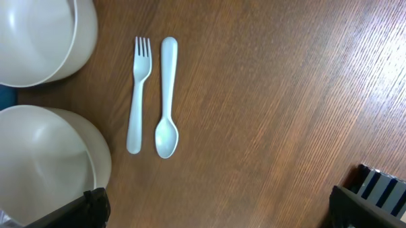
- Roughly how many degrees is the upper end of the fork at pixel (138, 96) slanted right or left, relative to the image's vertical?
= Right by 6 degrees.
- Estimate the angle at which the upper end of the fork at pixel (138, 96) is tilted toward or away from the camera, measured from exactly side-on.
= Toward the camera by 6 degrees.
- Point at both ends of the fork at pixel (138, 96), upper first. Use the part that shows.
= (144, 37) and (132, 153)
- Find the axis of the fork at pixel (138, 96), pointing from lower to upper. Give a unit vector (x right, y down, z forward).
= [0.15, -0.98, -0.14]
